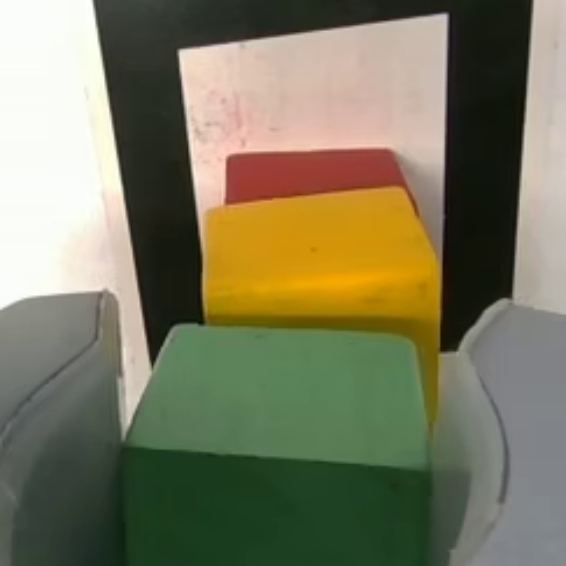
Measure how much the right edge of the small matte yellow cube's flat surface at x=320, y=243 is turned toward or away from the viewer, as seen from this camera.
6° toward
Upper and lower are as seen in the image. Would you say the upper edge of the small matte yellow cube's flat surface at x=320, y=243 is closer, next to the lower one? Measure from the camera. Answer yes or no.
no
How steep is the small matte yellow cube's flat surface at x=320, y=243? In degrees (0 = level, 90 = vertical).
86°
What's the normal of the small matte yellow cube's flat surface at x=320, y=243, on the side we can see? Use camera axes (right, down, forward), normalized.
[-0.07, -0.87, -0.49]
